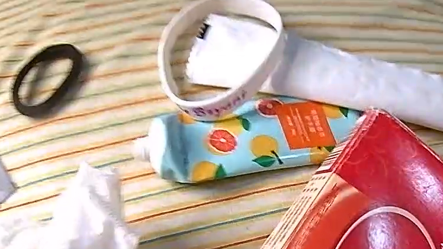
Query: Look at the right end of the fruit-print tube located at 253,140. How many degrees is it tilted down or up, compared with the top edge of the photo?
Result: up by 11°
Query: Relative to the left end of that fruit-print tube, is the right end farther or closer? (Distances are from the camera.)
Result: farther
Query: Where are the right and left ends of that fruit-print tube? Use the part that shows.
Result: 361,122 and 146,163
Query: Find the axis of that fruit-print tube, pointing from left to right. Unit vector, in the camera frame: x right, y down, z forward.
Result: x=0.96, y=-0.16, z=0.23
